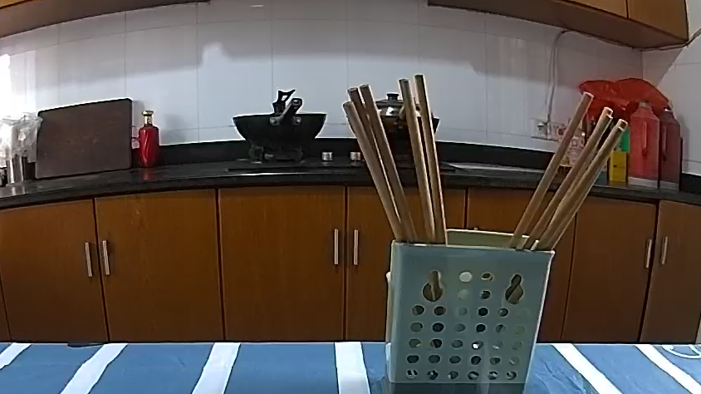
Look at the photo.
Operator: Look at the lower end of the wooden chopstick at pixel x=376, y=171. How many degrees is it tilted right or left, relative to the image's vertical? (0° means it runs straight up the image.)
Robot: Right by 21 degrees.
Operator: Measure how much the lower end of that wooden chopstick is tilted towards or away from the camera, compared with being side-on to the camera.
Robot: Away from the camera by 19 degrees.
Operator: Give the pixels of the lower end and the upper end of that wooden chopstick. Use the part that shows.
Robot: x=401, y=241 and x=348, y=101
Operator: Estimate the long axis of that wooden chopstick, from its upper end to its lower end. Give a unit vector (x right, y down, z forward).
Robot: (0.35, 0.87, 0.35)
